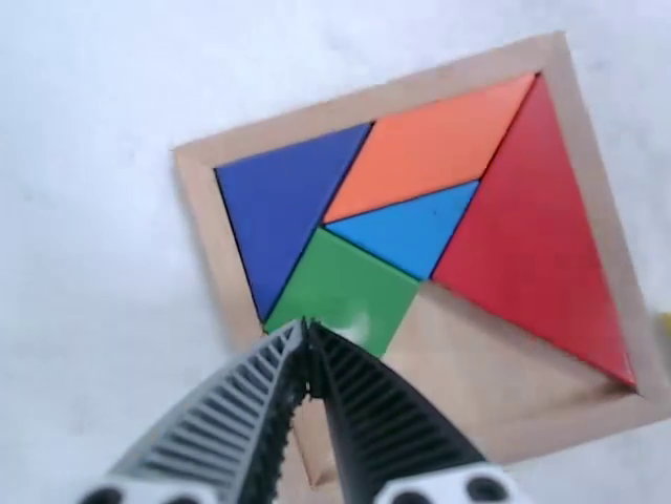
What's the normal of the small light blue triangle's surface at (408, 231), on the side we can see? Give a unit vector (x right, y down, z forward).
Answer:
x=-0.01, y=-0.01, z=-1.00
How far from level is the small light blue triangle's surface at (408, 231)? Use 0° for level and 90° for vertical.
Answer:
3 degrees.
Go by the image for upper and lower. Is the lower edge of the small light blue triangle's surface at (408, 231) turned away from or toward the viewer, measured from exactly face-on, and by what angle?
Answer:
Toward by 3 degrees.
